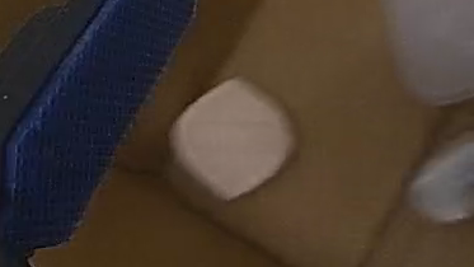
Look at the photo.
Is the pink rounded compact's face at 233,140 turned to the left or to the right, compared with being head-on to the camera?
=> to the left
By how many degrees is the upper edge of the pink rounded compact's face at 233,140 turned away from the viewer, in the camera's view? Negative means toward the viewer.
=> 2
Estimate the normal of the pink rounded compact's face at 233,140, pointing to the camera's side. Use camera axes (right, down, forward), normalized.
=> (-0.35, -0.04, -0.94)
